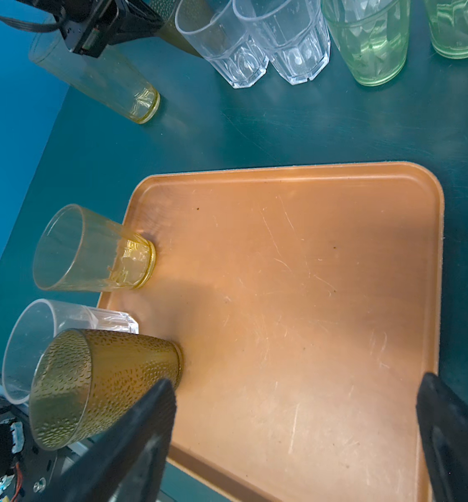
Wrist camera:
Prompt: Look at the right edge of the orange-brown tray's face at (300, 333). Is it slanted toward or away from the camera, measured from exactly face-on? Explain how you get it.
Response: Normal (right, down, forward): x=-0.58, y=-0.24, z=-0.78
Result: Toward the camera

